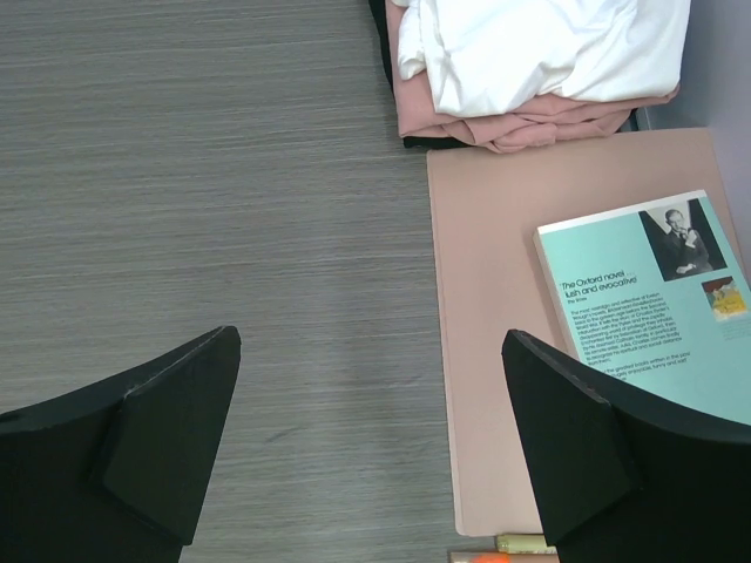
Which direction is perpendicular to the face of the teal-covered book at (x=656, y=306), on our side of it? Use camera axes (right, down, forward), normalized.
(-0.12, -0.22, -0.97)
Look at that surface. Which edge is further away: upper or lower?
the upper edge
